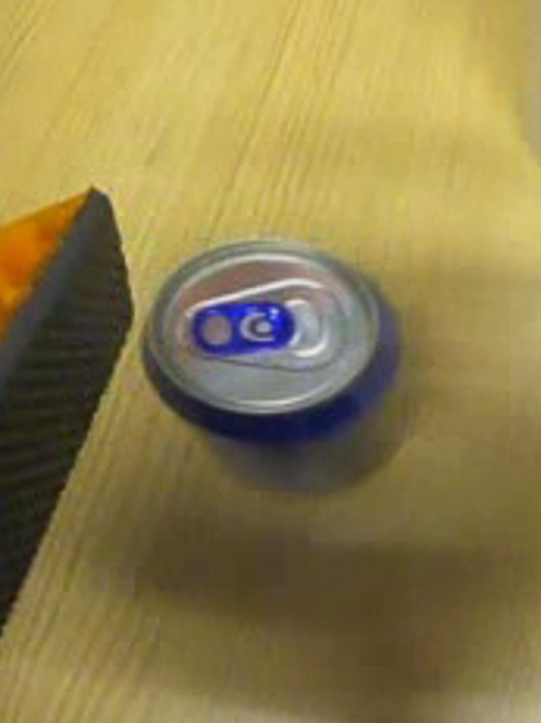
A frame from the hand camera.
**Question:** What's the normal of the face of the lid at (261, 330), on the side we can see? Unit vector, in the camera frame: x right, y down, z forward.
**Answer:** (-0.10, -0.10, -0.99)

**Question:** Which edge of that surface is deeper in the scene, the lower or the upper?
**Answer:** Upper

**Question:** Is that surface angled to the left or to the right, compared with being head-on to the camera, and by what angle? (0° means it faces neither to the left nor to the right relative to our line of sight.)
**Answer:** 6 deg left

